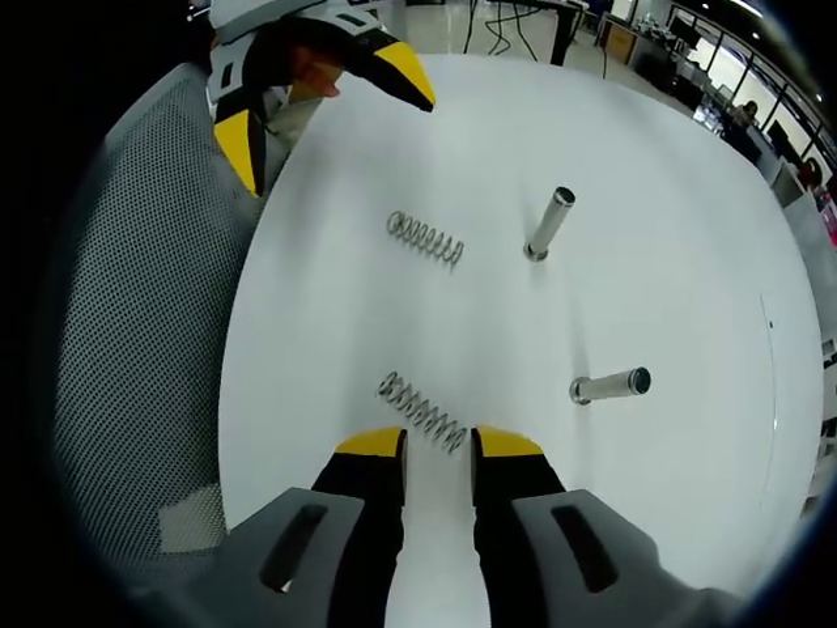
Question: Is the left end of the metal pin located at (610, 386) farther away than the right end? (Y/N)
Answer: Y

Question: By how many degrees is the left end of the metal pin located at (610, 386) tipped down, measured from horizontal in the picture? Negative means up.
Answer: 10

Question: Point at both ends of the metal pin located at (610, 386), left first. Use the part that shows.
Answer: (569, 393) and (650, 378)

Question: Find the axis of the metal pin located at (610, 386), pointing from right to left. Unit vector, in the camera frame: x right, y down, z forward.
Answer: [0.08, 0.32, 0.95]

